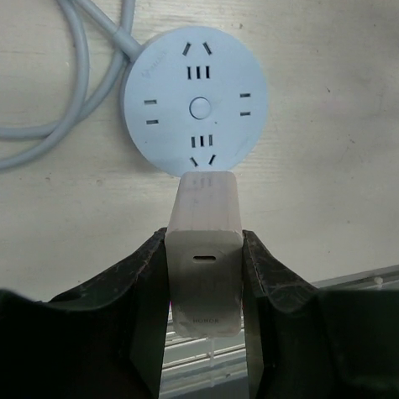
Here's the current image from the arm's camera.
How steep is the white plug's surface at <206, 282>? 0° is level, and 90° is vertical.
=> 20 degrees
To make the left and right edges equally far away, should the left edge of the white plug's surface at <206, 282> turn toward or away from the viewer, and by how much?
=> turn it toward the viewer by 3 degrees
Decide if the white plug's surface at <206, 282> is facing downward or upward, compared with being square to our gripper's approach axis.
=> up
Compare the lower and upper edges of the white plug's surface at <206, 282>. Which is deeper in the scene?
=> lower
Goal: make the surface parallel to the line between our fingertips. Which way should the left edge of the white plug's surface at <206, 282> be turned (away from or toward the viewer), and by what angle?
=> 0 degrees
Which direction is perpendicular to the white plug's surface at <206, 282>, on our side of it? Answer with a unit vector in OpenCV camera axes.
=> x=-0.07, y=0.35, z=-0.93
